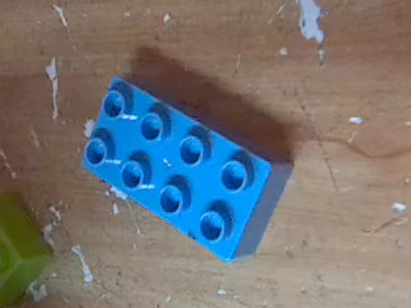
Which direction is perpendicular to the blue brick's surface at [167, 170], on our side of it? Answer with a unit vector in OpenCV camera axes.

[-0.49, -0.05, -0.87]

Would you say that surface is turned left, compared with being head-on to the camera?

yes

